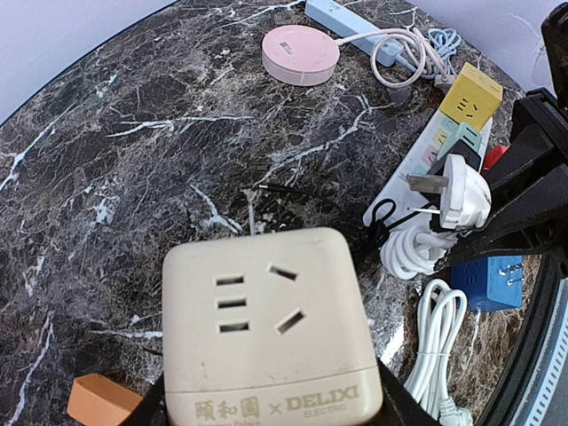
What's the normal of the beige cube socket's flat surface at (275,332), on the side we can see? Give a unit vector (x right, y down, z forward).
[0.04, -0.56, -0.83]

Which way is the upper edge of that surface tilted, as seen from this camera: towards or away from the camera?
Away from the camera.

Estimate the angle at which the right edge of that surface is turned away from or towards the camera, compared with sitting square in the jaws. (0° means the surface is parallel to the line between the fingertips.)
3 degrees away from the camera.

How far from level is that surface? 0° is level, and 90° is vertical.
13 degrees.

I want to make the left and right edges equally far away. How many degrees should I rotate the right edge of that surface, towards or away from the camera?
Turn it 1 degree towards the camera.

